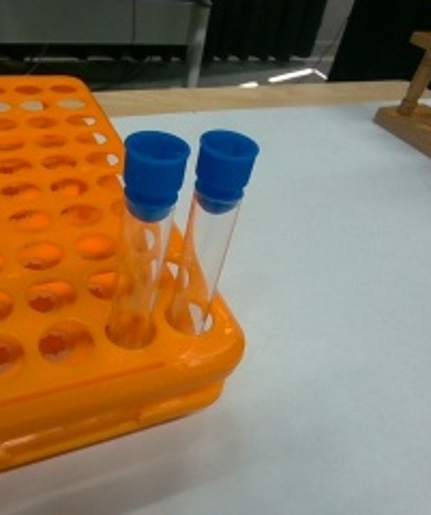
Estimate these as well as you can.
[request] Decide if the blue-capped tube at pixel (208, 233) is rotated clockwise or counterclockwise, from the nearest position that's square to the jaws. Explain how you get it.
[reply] Ends: lower (184, 332); upper (233, 132)
Axis, upper to lower (right, down, forward): [-0.20, 0.74, 0.64]
Fingers: [-0.10, -0.30, 0.95]
Result: clockwise
